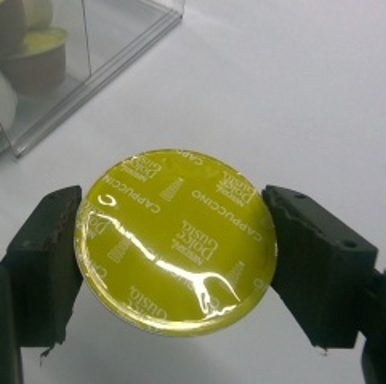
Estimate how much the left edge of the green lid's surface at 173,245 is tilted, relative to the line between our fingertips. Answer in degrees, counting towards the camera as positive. 2
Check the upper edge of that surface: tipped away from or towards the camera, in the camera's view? away
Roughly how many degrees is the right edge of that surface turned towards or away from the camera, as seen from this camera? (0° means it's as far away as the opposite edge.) away by 7°
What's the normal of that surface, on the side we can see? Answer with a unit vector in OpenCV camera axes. [0.17, -0.45, -0.88]
